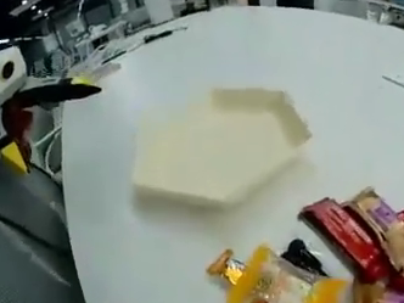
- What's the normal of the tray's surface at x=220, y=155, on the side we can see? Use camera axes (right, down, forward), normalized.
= [-0.27, -0.76, -0.59]
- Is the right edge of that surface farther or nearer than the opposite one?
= Nearer.
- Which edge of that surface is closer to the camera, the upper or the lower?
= The lower edge.
